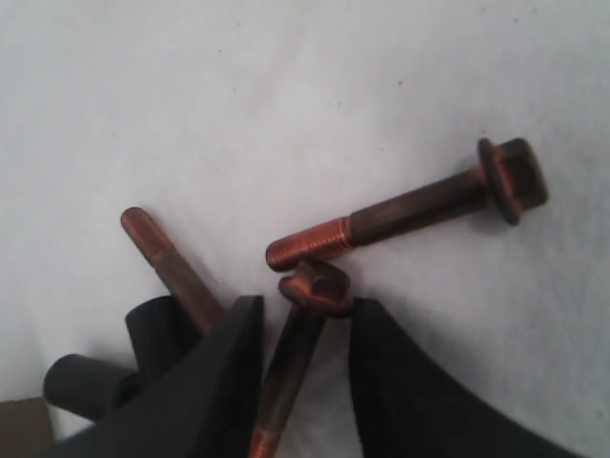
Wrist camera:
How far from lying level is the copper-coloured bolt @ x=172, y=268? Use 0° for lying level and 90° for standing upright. 2 degrees
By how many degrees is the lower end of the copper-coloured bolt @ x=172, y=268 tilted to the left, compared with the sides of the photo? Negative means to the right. -37
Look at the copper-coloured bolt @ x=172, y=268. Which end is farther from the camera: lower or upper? The upper end
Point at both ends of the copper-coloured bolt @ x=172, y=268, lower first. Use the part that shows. x=215, y=326 and x=127, y=209
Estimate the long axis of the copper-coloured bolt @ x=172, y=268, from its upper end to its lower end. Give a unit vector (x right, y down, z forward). (0.63, 0.62, -0.47)
